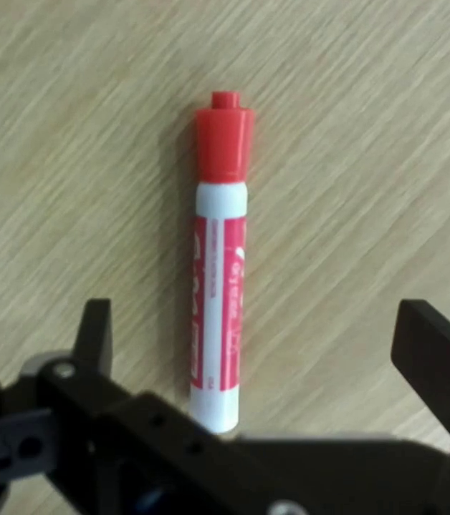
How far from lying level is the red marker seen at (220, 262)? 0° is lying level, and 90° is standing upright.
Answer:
1 deg
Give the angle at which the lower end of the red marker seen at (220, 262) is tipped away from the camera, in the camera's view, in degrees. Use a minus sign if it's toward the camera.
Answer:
20
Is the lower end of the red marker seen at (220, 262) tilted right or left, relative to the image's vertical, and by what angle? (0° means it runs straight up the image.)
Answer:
Left by 3 deg
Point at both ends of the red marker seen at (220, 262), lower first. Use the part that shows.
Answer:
(212, 432) and (228, 91)
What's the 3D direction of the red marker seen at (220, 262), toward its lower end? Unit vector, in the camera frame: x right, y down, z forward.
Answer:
x=-0.05, y=0.95, z=0.30
